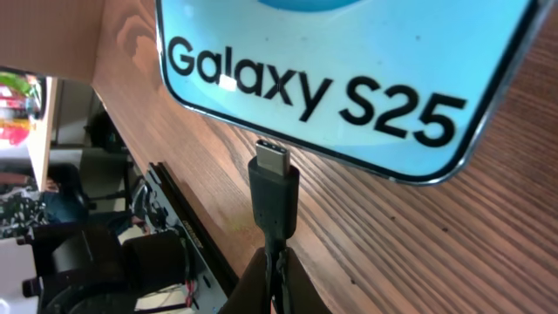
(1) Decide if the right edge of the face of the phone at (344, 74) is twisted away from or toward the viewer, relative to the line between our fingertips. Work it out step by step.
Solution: Normal (right, down, forward): [-0.47, 0.34, -0.82]
Line between the fingertips: [1.00, 0.01, 0.00]
Result: Toward
